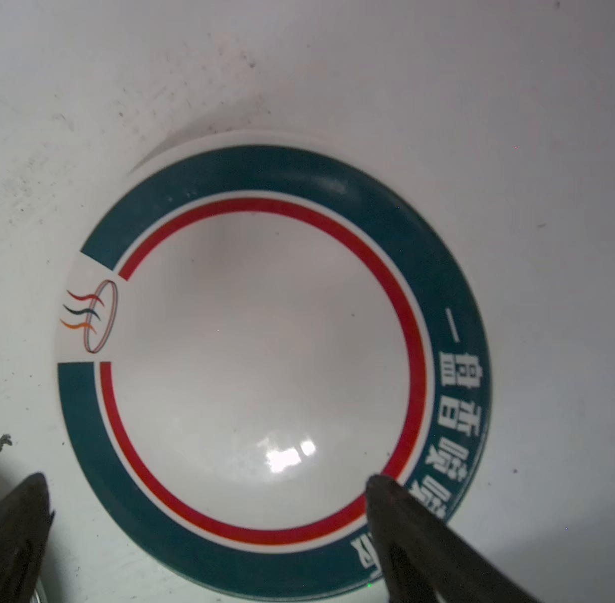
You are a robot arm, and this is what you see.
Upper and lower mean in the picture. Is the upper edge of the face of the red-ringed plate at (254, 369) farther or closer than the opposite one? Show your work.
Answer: Normal (right, down, forward): (0.04, 0.07, -1.00)
Result: closer
